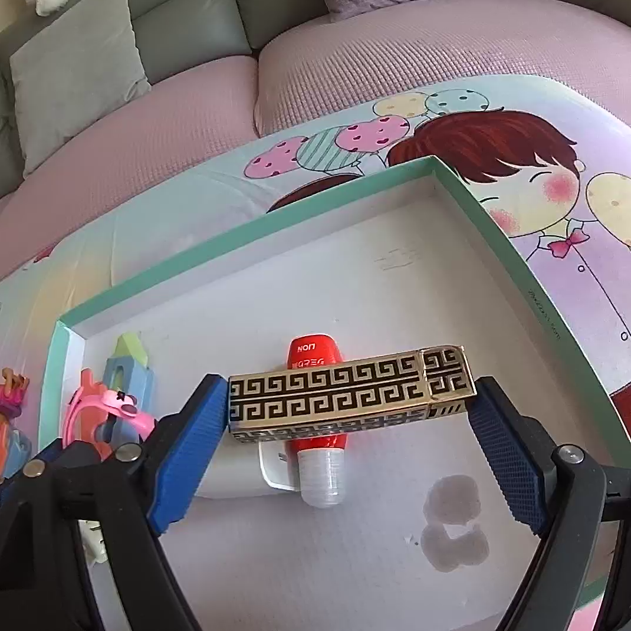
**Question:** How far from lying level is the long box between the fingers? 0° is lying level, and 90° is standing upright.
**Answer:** 6 degrees.

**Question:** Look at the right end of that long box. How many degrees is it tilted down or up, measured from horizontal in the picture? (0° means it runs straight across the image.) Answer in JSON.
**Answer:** {"direction": "up", "degrees": 10}

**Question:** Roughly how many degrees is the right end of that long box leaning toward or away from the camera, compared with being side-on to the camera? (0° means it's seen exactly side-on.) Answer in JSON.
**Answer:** {"direction": "toward", "degrees": 4}

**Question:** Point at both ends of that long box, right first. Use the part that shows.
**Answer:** (471, 370) and (227, 414)

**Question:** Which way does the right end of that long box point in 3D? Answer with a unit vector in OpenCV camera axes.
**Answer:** [0.98, -0.19, -0.11]

